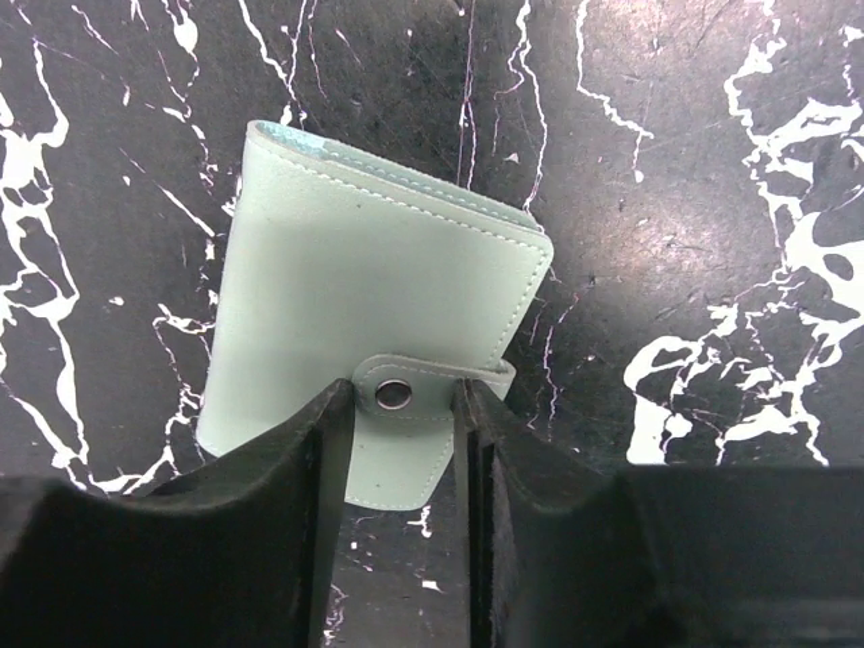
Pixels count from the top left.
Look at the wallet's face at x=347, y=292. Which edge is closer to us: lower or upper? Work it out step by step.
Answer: Normal (right, down, forward): x=-0.09, y=0.50, z=-0.86
Result: The upper edge
